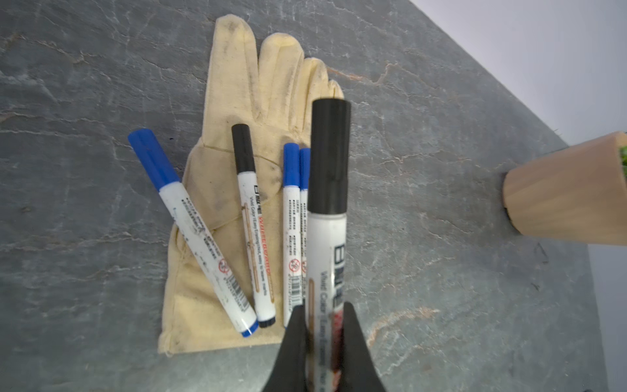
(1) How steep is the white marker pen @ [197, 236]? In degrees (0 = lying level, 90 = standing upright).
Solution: 3 deg
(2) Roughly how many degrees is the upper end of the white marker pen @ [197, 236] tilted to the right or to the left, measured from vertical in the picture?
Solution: 30 deg left
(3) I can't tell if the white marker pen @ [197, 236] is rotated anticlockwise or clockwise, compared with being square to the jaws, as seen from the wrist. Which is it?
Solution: Anticlockwise
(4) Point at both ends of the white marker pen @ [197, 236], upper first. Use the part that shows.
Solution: [136, 130] and [252, 333]
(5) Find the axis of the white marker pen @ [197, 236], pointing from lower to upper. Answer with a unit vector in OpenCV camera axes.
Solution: x=-0.47, y=-0.88, z=-0.11
